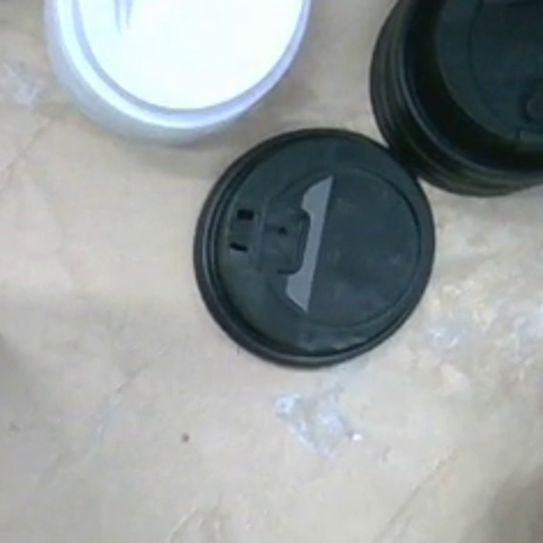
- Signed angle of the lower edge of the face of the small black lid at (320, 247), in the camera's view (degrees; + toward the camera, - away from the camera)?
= 5
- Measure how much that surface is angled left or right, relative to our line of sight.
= 18° right
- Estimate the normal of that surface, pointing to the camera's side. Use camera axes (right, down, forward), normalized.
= [0.27, -0.06, -0.96]
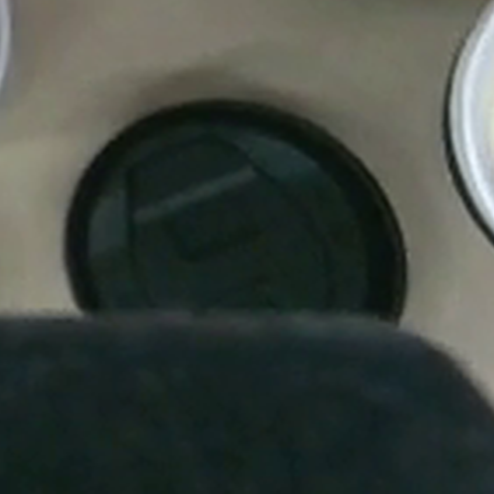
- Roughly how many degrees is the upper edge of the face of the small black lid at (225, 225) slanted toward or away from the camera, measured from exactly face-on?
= 3° away
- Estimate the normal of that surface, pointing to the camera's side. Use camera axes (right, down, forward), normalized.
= [0.00, -0.05, -1.00]
